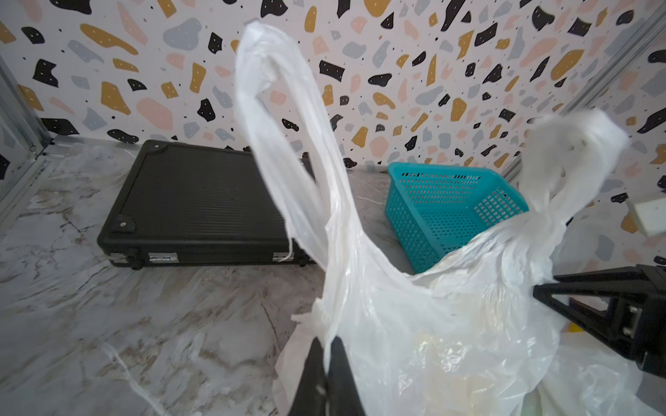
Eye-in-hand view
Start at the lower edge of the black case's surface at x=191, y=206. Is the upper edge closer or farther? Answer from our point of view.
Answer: farther
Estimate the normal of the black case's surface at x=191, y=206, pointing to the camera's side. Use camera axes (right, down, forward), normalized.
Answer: x=0.30, y=-0.66, z=-0.69
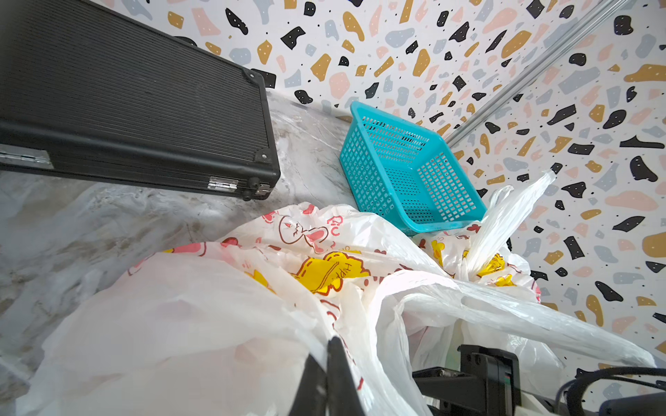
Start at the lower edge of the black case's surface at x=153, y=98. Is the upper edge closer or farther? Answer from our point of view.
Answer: farther
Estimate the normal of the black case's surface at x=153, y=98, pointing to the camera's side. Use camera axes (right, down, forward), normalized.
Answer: x=0.55, y=-0.50, z=-0.67
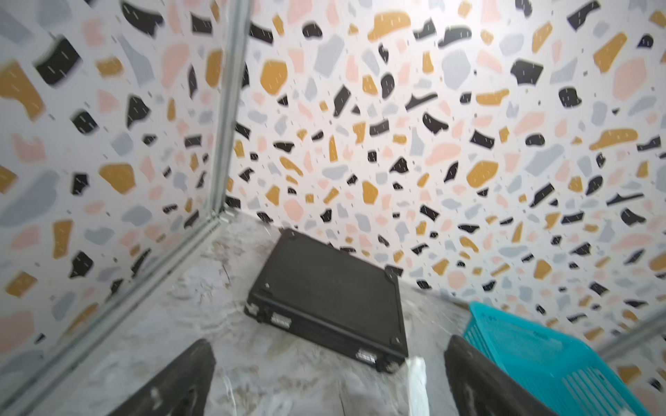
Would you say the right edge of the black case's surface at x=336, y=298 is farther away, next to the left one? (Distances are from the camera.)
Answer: yes
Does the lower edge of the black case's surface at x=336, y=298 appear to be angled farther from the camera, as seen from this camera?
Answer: no
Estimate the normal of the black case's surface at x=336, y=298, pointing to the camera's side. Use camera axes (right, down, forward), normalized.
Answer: x=0.38, y=-0.79, z=-0.48
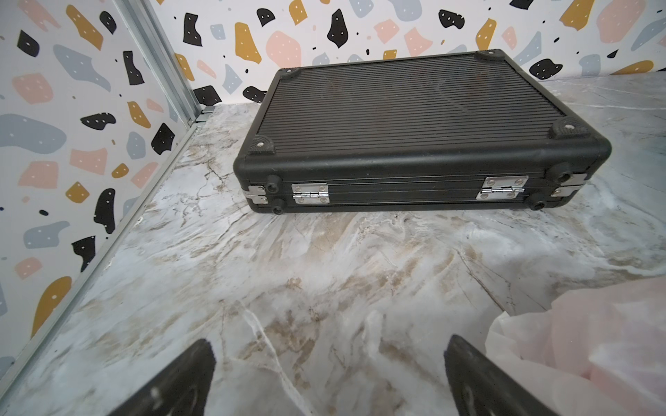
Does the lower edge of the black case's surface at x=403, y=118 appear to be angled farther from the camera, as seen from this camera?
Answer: no
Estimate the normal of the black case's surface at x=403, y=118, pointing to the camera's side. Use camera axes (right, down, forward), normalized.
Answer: x=-0.08, y=-0.67, z=-0.74
